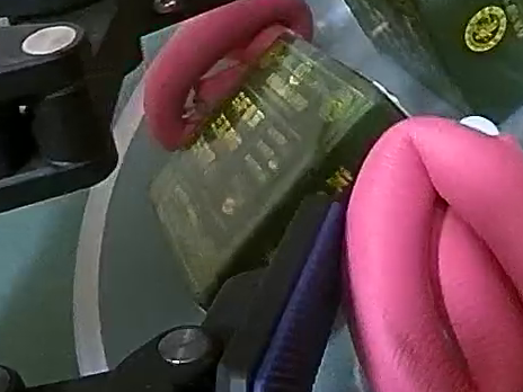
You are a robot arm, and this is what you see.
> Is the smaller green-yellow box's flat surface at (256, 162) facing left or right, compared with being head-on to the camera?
left
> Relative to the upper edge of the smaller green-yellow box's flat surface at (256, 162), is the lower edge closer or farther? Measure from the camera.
closer
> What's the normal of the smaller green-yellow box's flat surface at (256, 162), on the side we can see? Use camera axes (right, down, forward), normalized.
[-0.58, -0.42, -0.70]
